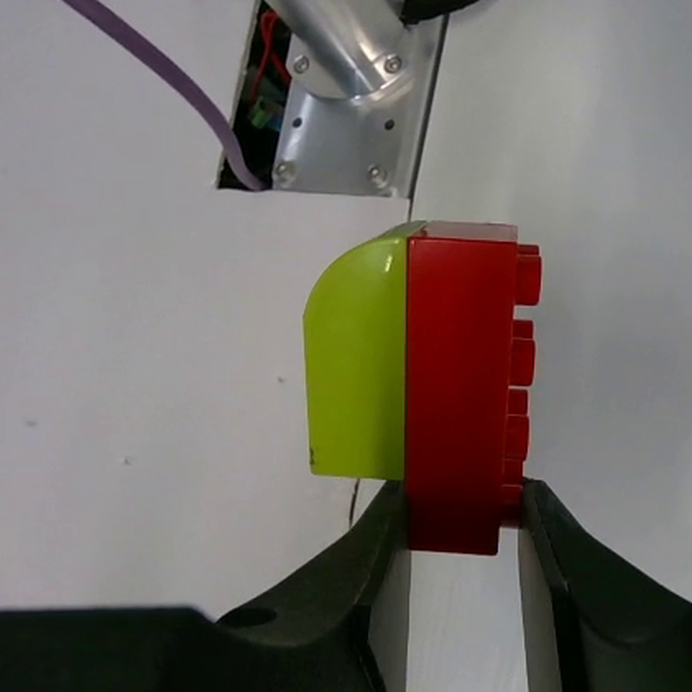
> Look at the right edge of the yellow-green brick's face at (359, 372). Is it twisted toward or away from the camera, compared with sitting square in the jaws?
Toward
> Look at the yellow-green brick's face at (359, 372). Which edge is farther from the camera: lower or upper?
Lower
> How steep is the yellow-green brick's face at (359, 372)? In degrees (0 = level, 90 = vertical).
26°
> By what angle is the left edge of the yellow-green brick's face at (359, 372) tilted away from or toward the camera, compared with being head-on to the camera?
18° away
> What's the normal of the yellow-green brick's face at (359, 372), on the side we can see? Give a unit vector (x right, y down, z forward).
x=-0.32, y=0.24, z=-0.92
